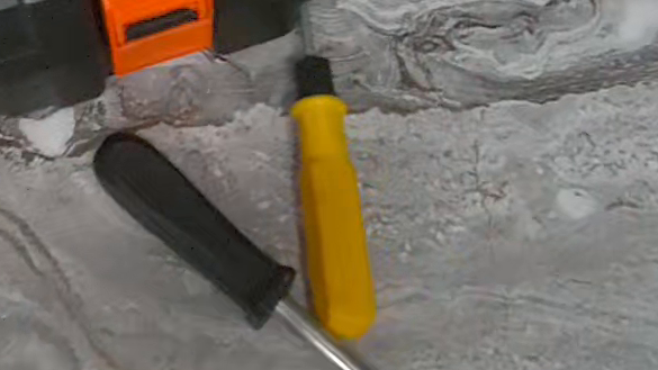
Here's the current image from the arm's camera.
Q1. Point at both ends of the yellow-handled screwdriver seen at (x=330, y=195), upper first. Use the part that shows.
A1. (x=314, y=58) and (x=346, y=341)

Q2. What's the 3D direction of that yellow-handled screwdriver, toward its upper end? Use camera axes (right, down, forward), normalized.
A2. [-0.09, -0.91, 0.40]

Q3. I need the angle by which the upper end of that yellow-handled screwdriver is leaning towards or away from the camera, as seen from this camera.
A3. Away from the camera by 23 degrees

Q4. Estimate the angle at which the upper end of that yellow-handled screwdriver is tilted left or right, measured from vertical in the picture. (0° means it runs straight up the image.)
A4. Left by 7 degrees

